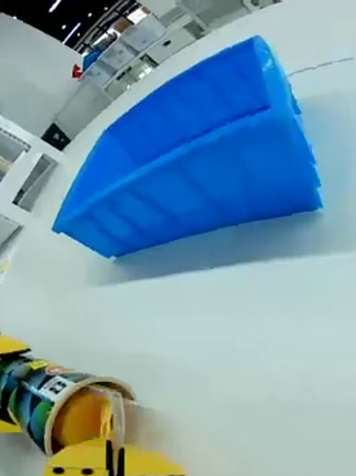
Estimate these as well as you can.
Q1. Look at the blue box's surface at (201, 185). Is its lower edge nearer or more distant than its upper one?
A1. more distant

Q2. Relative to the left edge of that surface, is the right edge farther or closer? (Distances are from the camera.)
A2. closer

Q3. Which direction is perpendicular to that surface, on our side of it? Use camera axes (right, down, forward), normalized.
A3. x=-0.16, y=0.86, z=-0.49

